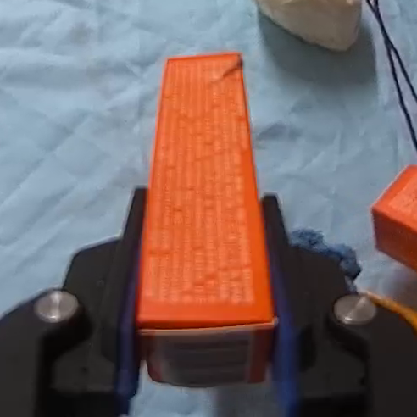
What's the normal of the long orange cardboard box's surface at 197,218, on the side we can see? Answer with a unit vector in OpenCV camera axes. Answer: x=-0.08, y=-0.70, z=-0.71
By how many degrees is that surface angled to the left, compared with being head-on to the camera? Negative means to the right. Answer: 8
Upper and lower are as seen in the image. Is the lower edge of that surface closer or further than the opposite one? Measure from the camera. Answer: Closer
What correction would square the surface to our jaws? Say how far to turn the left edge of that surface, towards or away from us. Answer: Turn it towards us by 6°
